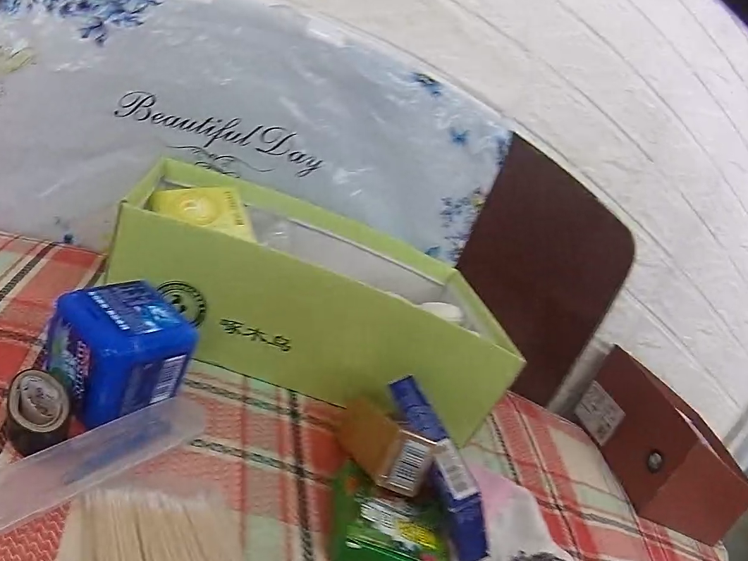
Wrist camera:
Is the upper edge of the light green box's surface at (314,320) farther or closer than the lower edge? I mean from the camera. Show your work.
Normal (right, down, forward): (0.17, 0.41, -0.90)
Result: Closer
